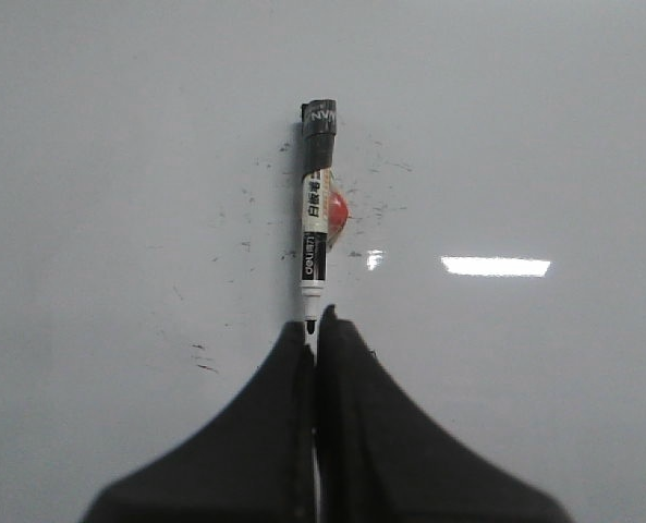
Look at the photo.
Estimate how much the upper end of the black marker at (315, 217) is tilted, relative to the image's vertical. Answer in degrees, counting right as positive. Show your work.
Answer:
Ends: upper (320, 100); lower (310, 332)
Result: 2
